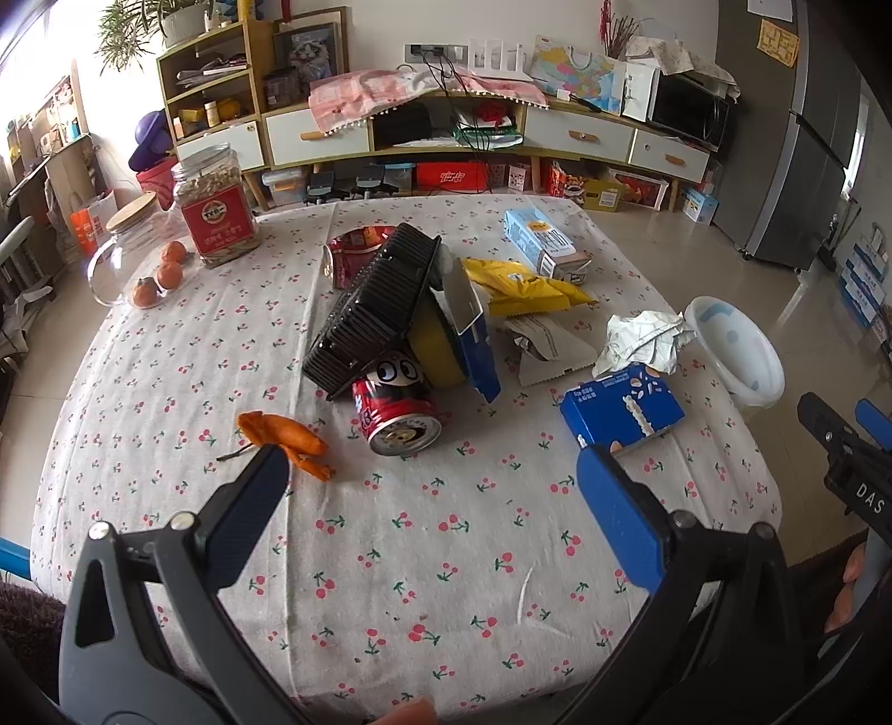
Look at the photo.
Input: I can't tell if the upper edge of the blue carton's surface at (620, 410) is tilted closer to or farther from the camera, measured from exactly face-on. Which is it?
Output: farther from the camera
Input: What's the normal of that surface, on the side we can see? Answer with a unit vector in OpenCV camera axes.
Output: x=-0.01, y=-0.61, z=-0.79
